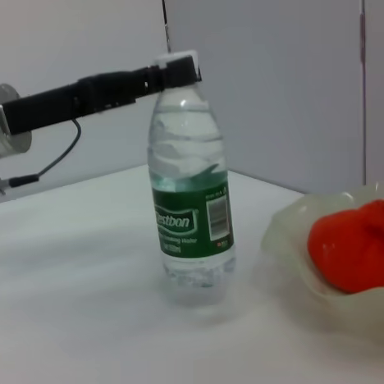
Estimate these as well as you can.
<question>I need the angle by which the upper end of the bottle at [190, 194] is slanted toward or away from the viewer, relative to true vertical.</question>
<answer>Away by 3°</answer>
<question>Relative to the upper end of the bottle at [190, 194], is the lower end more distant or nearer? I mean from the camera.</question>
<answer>More distant</answer>
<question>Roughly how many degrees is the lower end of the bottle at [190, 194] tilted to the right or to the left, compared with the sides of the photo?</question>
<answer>Right by 7°</answer>
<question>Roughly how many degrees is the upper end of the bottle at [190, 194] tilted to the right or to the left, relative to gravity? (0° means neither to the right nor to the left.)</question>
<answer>0°</answer>
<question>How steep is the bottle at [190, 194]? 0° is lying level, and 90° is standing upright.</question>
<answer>87°</answer>
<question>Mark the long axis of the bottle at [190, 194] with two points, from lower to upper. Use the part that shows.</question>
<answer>[203, 305] and [177, 84]</answer>
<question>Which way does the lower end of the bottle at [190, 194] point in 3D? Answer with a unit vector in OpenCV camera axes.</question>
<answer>x=0.11, y=0.95, z=0.28</answer>
